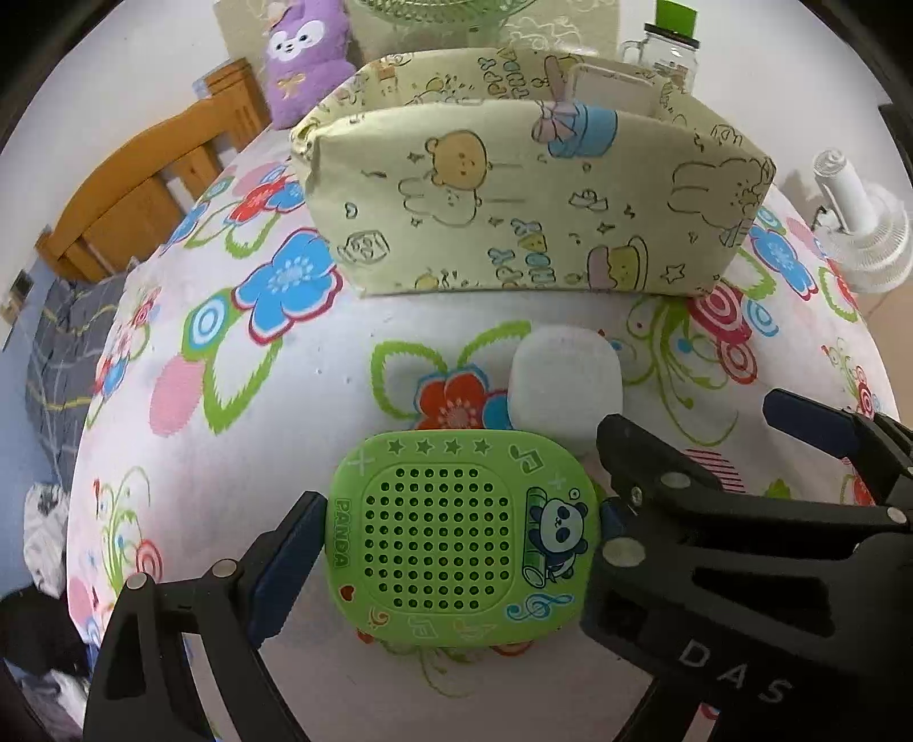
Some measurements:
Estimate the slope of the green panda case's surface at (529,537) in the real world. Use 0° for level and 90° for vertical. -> 3 deg
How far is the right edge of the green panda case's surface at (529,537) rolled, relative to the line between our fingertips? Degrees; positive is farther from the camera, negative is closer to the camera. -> -2
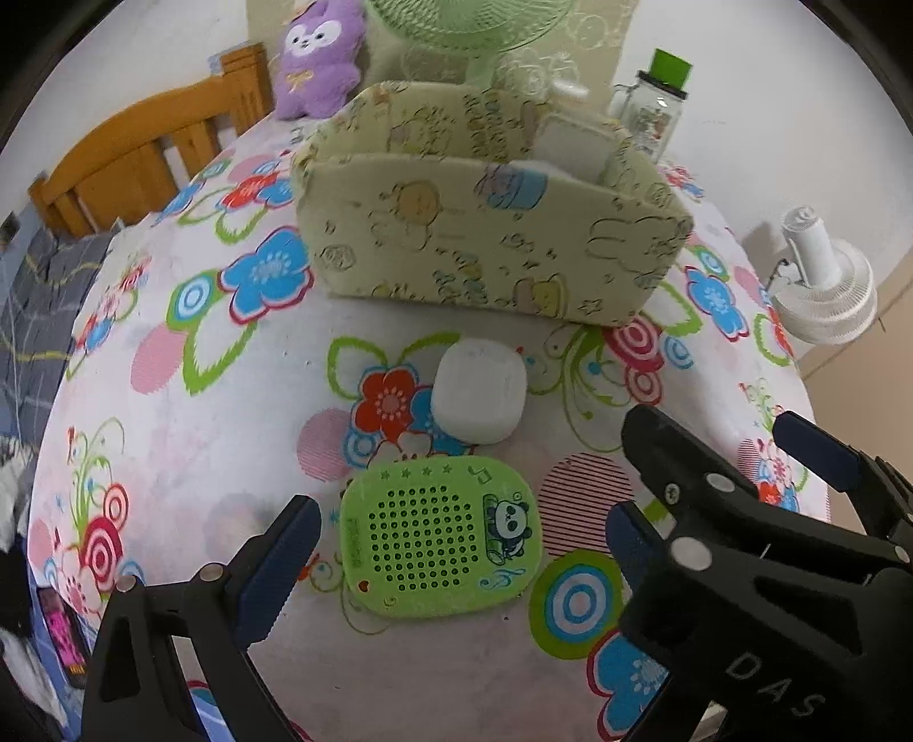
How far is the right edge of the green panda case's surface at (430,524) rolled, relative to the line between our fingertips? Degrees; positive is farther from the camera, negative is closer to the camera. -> 5
